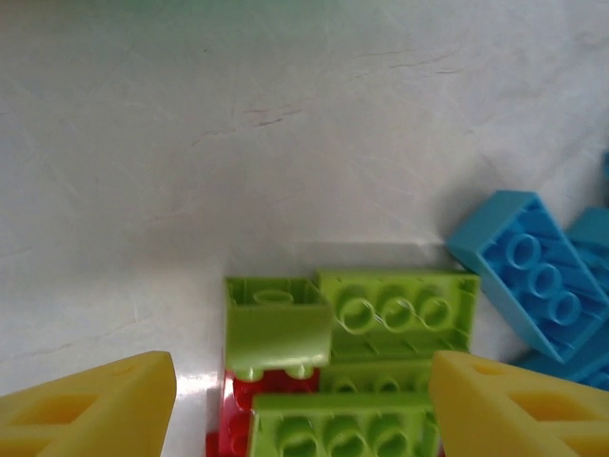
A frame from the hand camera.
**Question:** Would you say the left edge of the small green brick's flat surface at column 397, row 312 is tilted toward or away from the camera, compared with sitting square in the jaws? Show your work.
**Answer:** Normal (right, down, forward): [0.26, 0.04, -0.96]
Line between the fingertips: [1.00, -0.01, 0.01]
Result: Toward the camera.

